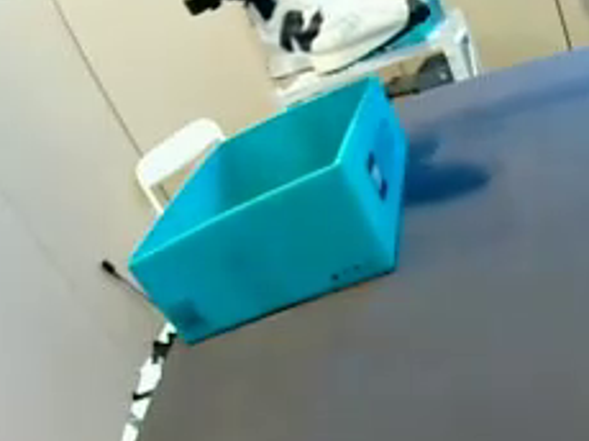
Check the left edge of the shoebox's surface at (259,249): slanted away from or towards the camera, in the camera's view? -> Away
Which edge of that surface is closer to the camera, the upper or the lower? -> Upper
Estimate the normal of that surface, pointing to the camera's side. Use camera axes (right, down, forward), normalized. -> x=-0.17, y=0.52, z=-0.84
